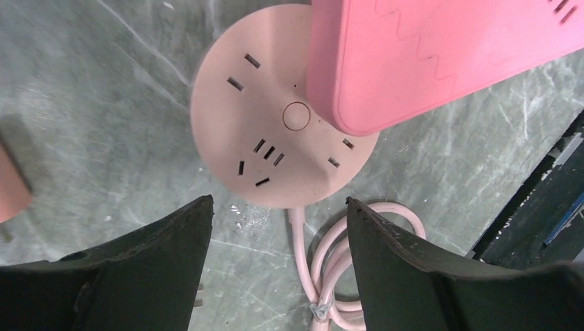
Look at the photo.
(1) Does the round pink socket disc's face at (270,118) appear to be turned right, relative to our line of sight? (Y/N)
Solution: Y
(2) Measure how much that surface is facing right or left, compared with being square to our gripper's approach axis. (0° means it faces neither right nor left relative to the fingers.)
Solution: Right by 19 degrees
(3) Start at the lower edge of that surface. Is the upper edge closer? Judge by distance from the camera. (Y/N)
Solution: Y
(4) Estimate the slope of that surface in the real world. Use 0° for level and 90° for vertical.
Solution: 1 degree
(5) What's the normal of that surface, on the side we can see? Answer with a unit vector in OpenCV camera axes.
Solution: x=0.29, y=0.34, z=-0.90
